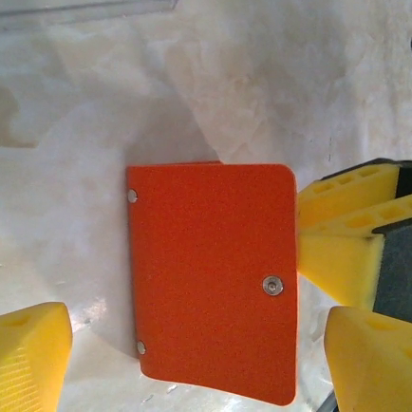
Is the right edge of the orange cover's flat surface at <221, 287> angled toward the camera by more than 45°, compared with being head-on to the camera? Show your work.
Normal (right, down, forward): (-0.39, 0.17, -0.91)
Result: No.

